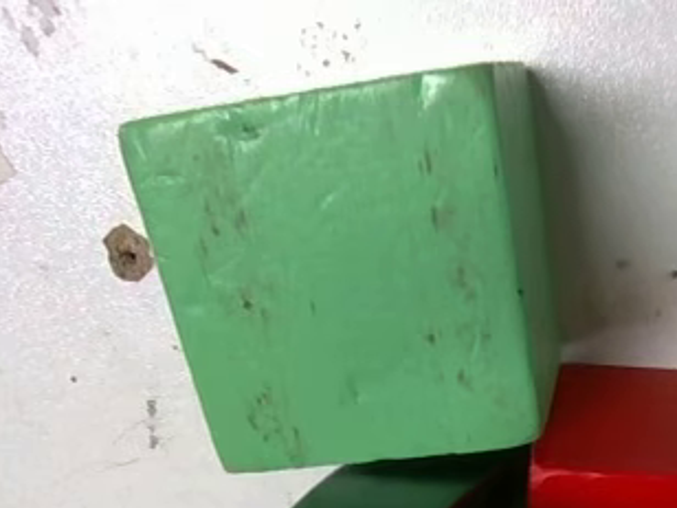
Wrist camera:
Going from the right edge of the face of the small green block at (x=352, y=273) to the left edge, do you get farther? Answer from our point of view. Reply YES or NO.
YES
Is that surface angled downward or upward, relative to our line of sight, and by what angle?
Down by 11°
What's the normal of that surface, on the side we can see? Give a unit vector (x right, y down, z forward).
[-0.27, 0.16, -0.95]
